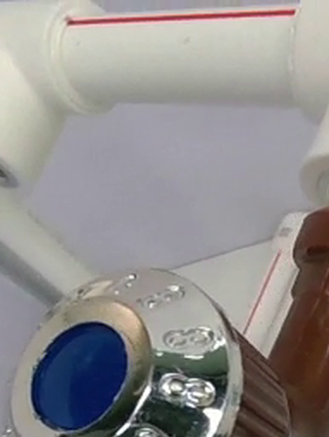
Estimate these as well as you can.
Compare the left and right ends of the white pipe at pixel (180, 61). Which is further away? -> Left
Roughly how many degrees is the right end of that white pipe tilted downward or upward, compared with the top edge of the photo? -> 1° down
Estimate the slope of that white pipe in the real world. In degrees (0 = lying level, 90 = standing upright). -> 1°
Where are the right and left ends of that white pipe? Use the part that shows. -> (293, 63) and (61, 59)
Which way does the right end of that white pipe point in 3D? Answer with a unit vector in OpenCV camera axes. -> (0.70, 0.10, -0.71)
